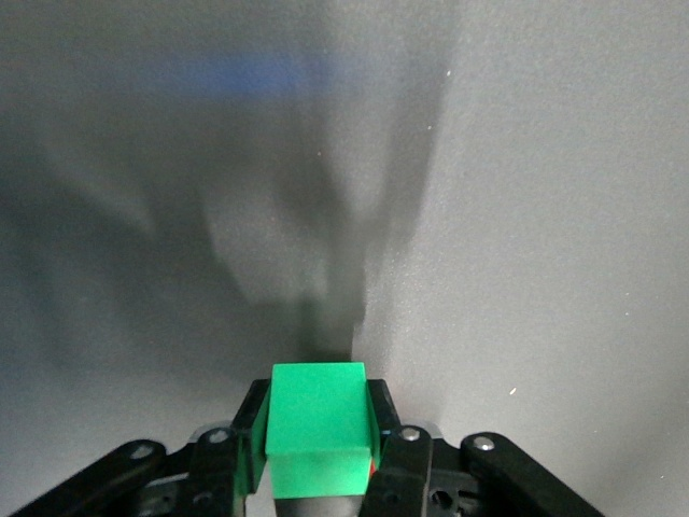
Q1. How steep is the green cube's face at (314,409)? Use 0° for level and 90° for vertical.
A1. 86 deg

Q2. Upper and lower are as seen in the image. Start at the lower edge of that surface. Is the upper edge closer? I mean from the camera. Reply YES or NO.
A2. NO

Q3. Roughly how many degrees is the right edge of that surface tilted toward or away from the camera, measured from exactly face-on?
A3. 0 deg

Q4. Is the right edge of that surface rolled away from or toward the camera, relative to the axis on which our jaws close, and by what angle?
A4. 4 deg away

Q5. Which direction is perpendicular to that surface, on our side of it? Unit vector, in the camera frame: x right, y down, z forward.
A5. x=0.05, y=-0.78, z=-0.62

